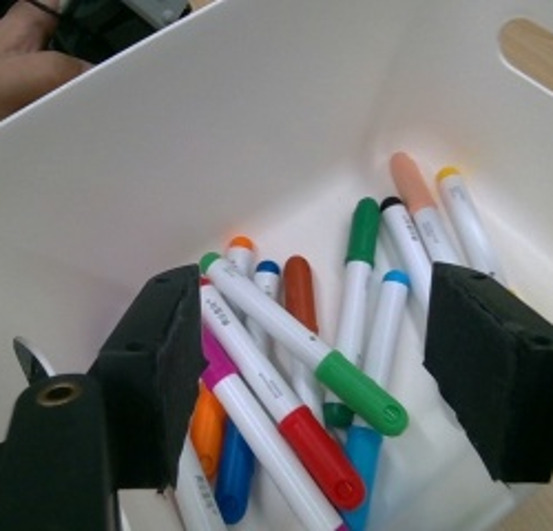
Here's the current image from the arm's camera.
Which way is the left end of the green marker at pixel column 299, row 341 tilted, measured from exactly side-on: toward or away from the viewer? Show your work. Ends: left column 202, row 258; right column 404, row 429
Axis, right to left (right, down, forward): [-0.72, -0.57, 0.39]
Result: away from the viewer
